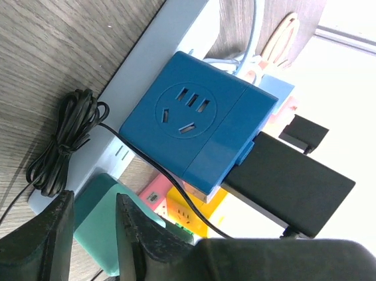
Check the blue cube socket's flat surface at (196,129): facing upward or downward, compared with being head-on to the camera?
Up
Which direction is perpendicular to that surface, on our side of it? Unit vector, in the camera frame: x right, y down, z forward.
x=-0.07, y=-0.25, z=-0.97
